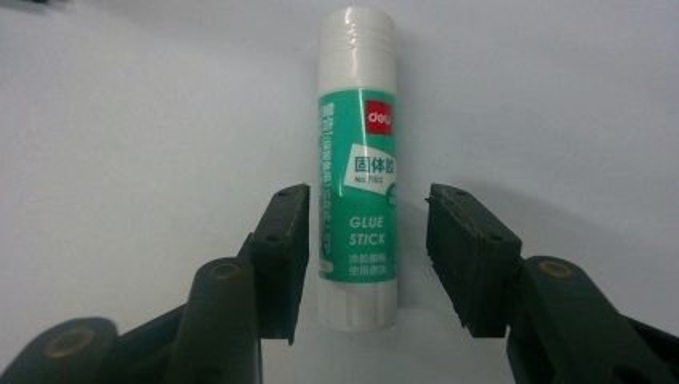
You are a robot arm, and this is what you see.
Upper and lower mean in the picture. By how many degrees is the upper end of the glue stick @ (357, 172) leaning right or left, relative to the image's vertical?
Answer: Left by 1°
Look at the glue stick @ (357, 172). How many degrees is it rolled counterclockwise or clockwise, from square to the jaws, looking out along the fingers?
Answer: Counterclockwise by 2°
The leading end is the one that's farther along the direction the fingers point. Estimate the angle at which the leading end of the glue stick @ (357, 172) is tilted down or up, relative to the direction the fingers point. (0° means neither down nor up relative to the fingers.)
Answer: Up by 71°
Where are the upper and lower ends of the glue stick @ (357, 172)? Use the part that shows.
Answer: (353, 7) and (360, 330)
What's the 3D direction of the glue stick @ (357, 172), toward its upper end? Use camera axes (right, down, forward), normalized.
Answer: [-0.02, -1.00, 0.03]
